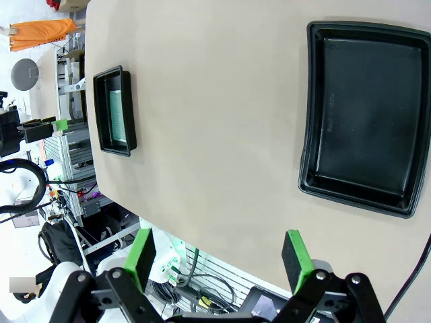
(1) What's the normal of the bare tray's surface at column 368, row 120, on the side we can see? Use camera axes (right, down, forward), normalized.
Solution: x=-0.61, y=0.24, z=-0.76
